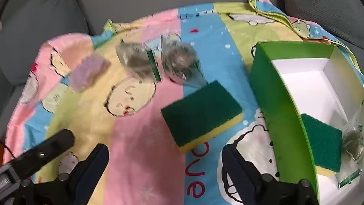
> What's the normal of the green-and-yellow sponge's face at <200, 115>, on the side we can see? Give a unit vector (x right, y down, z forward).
x=-0.21, y=-0.56, z=-0.80
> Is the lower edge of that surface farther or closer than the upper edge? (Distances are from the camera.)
Closer.
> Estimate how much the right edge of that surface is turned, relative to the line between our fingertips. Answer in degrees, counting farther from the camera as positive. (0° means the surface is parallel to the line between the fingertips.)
-17
